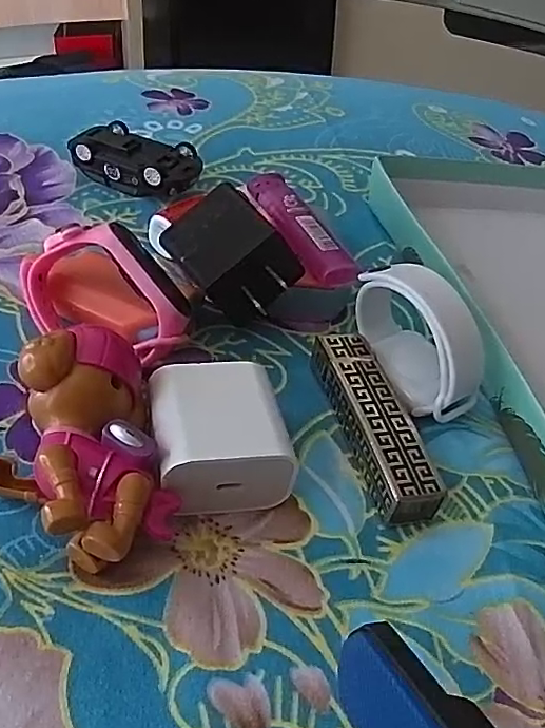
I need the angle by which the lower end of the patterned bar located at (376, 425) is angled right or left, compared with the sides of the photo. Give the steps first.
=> Ends: lower (421, 523); upper (326, 330)
Result: 26 degrees right
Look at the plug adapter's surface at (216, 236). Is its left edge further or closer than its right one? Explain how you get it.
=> Normal (right, down, forward): x=-0.44, y=-0.50, z=-0.75
Result: Further
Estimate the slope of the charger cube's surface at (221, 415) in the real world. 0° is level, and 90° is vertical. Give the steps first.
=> Normal (right, down, forward): x=0.14, y=-0.74, z=-0.66
Up: x=0.15, y=-0.71, z=-0.69
Result: 2 degrees
